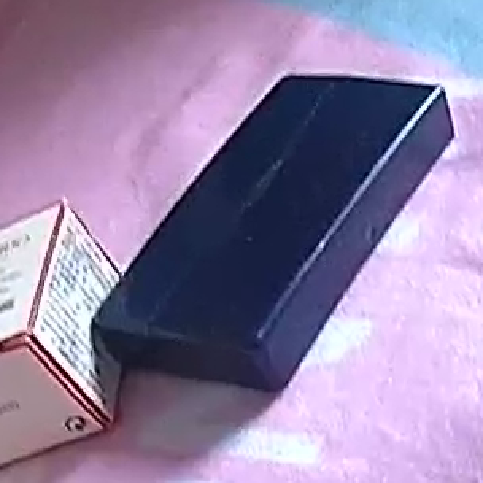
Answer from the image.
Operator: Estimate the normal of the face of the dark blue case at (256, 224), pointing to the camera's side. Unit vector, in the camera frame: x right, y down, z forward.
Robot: (-0.36, -0.68, -0.64)
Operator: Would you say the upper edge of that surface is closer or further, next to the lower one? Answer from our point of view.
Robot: further
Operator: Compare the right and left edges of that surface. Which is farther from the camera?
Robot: left
